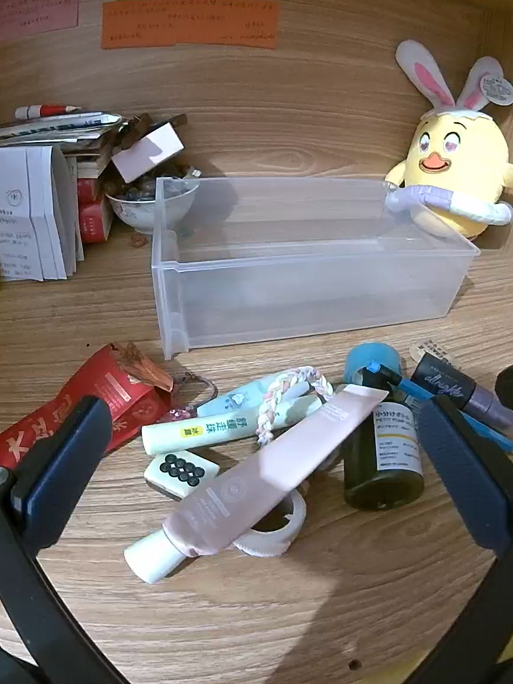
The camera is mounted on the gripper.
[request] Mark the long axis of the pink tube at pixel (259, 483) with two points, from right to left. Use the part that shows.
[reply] (377, 381) and (131, 569)
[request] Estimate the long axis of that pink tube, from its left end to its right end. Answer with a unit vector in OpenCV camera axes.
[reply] (0.78, -0.56, 0.28)
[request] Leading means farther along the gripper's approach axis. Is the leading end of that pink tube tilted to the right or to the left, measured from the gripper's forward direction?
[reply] Right
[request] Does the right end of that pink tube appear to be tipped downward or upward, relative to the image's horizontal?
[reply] Up
